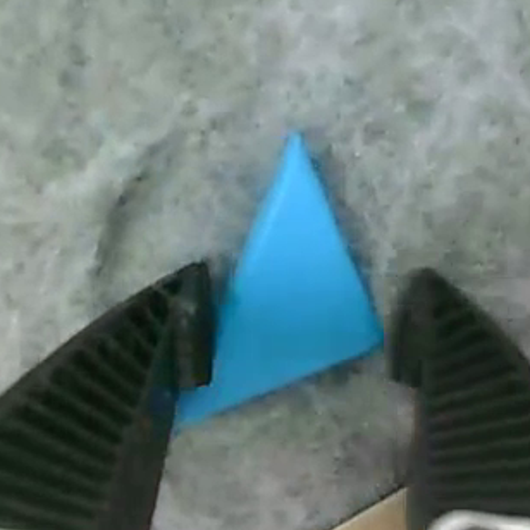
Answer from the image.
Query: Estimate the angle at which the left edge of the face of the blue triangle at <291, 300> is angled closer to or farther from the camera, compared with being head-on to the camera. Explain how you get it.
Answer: Normal (right, down, forward): [0.07, 0.34, -0.94]
Result: 6° closer.
